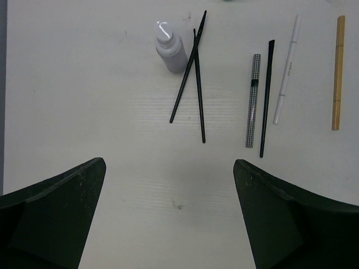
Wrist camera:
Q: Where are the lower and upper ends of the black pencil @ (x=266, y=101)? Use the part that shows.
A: (x=261, y=157) and (x=271, y=40)
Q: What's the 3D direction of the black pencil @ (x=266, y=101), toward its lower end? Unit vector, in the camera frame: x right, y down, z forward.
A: x=-0.08, y=1.00, z=0.01
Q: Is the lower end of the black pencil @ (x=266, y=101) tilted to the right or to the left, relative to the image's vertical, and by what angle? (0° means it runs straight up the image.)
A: Left by 5°
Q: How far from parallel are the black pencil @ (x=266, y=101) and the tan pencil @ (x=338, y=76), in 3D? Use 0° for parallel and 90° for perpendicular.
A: 3°
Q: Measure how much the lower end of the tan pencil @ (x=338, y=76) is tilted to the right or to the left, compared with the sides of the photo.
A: Left by 3°
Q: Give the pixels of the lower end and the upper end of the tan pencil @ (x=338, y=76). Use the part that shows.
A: (x=335, y=130) and (x=341, y=15)
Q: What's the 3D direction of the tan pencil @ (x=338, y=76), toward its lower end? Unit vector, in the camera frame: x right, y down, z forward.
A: x=-0.04, y=1.00, z=-0.01
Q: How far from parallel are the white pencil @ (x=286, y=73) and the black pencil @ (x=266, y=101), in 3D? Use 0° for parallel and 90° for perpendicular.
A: 7°
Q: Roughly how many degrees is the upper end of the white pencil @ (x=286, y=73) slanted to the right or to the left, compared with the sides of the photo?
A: Right by 13°
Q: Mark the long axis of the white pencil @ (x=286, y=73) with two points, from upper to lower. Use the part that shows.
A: (x=299, y=14) and (x=275, y=124)
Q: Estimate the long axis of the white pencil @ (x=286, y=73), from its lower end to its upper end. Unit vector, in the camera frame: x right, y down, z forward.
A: x=0.21, y=-0.98, z=-0.01
